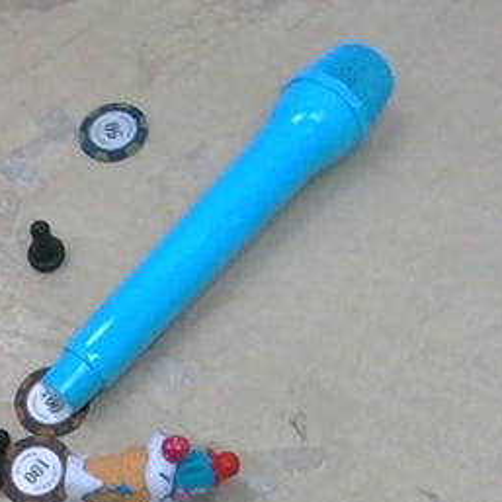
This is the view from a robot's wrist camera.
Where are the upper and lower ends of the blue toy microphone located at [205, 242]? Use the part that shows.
[382, 55] and [58, 397]

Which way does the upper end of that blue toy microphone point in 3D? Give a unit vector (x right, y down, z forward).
(0.62, -0.68, 0.40)

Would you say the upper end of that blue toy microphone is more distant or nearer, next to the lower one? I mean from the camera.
More distant

